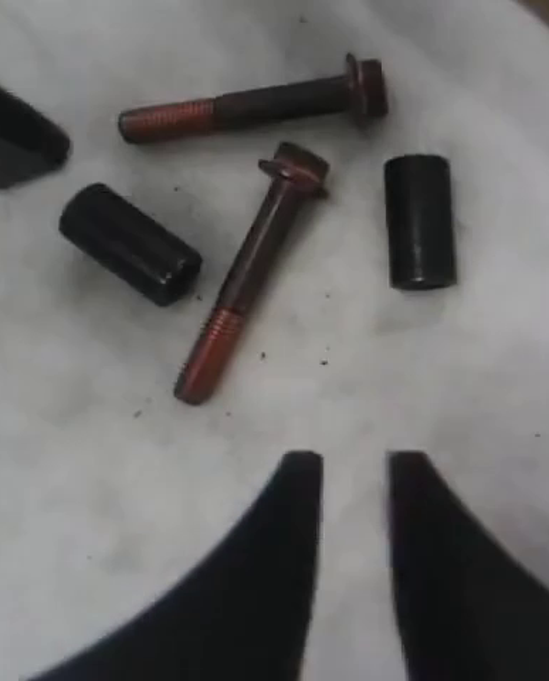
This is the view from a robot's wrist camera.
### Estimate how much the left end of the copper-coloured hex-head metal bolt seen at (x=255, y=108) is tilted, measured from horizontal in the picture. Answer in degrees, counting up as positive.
-10

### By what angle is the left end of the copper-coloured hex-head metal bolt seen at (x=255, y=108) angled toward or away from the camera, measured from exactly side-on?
Away by 11°

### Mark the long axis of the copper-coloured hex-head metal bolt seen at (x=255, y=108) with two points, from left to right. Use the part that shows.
(x=120, y=132) and (x=385, y=83)

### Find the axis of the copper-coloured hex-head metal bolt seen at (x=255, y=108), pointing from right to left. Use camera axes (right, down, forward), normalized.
(-0.96, 0.15, 0.22)

